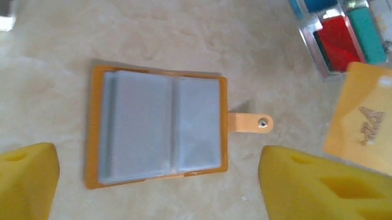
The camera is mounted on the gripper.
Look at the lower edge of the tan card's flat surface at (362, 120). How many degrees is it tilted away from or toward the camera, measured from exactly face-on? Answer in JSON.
{"direction": "toward", "degrees": 2}
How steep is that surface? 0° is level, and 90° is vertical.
73°
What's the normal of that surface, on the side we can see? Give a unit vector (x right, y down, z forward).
x=-0.57, y=-0.06, z=-0.82
